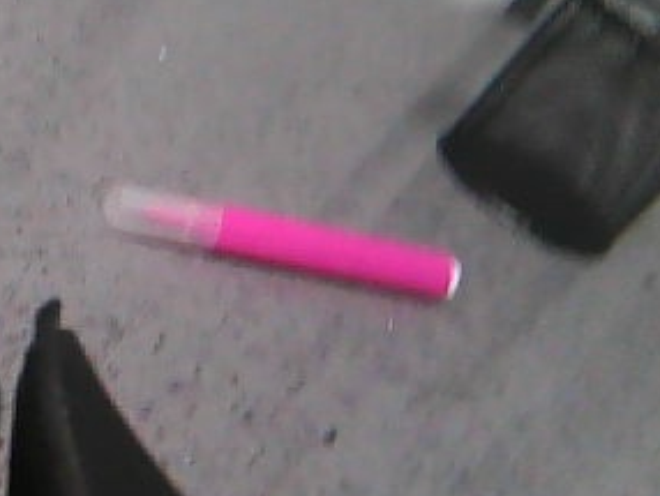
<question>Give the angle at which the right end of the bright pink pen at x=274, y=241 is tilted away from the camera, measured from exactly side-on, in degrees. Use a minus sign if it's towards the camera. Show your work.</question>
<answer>Ends: right x=460, y=279; left x=103, y=205
Axis, left to right (right, down, forward): (0.80, 0.16, 0.58)
Result: 34</answer>
